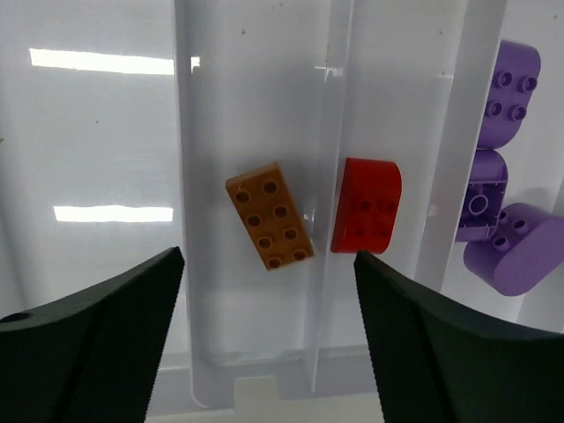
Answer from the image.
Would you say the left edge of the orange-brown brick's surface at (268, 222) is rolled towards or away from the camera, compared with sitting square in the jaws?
Towards.
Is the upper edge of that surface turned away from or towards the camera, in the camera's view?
Towards.
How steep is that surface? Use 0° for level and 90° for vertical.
0°.
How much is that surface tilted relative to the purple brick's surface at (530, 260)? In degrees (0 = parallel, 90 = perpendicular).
1°.
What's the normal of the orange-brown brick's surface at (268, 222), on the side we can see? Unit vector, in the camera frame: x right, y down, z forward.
[0.14, 0.33, -0.93]
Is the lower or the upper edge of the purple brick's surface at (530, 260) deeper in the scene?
Lower.
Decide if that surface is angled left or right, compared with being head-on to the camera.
Right.
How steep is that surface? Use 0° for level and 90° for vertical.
1°.
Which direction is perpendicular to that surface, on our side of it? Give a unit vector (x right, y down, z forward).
[0.13, 0.34, -0.93]
